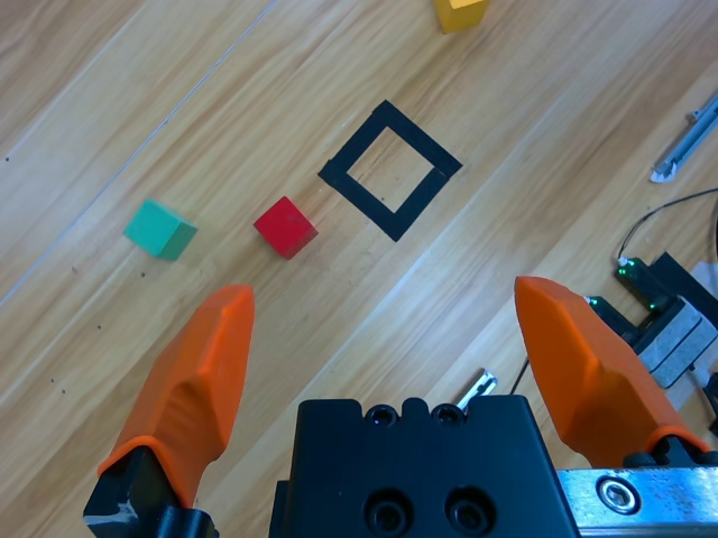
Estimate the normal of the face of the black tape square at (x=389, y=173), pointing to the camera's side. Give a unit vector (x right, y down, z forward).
x=-0.02, y=-0.07, z=-1.00
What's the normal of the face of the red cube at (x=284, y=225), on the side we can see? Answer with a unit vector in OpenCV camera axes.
x=-0.04, y=-0.05, z=-1.00
